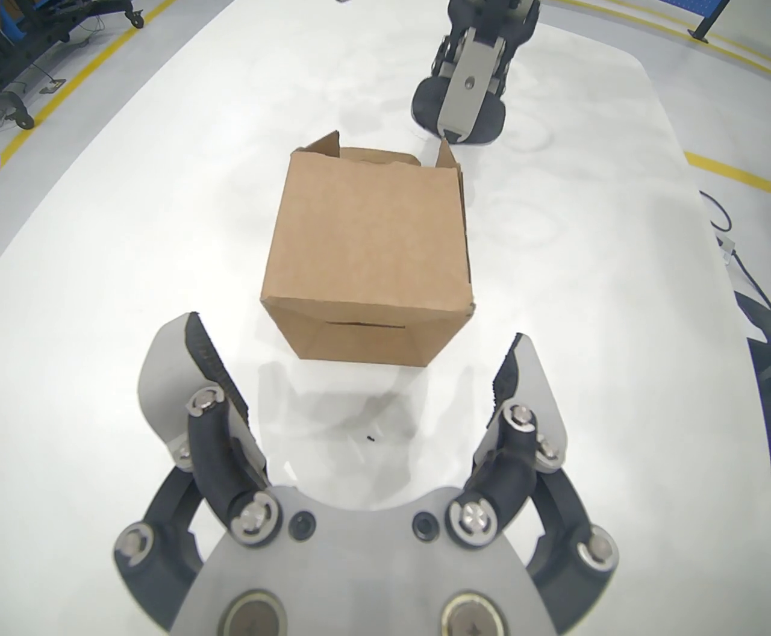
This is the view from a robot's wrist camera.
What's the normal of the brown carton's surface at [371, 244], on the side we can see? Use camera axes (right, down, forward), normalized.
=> x=0.12, y=-0.39, z=-0.91
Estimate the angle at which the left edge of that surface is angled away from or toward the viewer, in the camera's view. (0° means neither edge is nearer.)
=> Toward the viewer by 6°.
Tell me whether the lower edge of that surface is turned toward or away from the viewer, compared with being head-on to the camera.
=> Toward the viewer.
